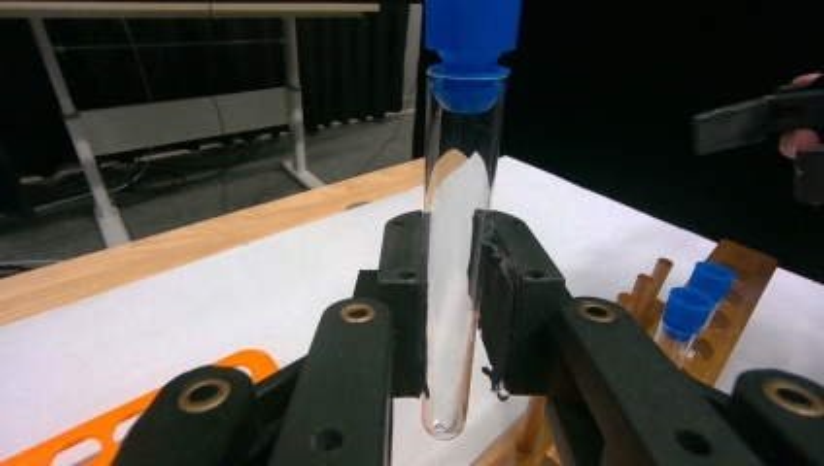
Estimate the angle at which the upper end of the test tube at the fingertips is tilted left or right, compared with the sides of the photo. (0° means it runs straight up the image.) right by 3 degrees
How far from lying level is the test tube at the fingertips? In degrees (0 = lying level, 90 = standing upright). 85 degrees
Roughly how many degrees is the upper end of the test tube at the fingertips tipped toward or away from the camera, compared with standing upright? away by 2 degrees
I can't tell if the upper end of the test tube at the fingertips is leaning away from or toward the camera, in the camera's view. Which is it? toward
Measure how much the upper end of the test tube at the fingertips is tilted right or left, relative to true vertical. left by 5 degrees
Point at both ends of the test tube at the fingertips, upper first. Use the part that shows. 462,67 and 446,438
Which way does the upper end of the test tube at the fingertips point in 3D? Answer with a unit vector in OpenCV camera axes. (-0.01, -0.88, -0.48)
